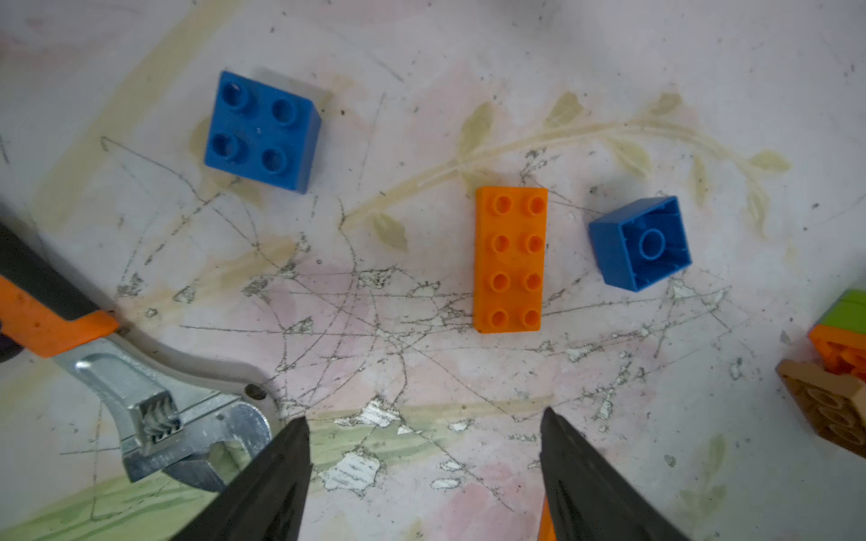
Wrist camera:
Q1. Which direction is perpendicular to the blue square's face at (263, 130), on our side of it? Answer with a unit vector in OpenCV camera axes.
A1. x=0.21, y=0.15, z=-0.97

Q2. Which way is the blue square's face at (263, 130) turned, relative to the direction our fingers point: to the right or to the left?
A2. Right.

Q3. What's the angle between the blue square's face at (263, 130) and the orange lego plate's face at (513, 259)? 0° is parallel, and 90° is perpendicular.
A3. 3 degrees.

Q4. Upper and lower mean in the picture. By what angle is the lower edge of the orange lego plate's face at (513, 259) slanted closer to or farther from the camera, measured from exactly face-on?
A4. 5 degrees farther.

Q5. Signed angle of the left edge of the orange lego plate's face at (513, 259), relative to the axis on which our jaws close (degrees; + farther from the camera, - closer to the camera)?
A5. -9

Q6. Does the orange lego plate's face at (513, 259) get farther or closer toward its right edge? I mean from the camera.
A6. Farther.

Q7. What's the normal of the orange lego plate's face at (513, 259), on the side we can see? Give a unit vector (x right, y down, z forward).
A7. x=0.18, y=0.11, z=-0.98

